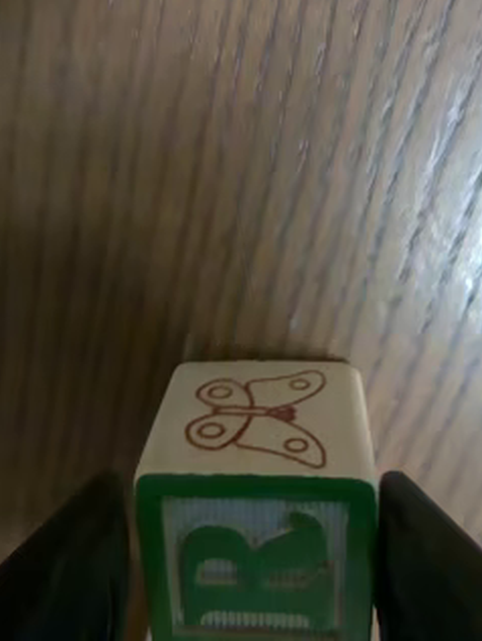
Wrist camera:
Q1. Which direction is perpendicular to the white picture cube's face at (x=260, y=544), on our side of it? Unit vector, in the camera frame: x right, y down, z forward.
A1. (-0.09, 0.31, -0.95)

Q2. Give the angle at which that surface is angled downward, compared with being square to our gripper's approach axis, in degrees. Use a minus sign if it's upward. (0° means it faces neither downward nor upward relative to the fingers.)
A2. -11

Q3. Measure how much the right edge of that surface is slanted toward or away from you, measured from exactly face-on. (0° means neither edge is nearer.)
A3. toward by 5 deg

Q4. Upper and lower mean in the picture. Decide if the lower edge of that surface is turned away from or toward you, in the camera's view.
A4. away

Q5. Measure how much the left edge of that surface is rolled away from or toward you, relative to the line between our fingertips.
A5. away by 5 deg

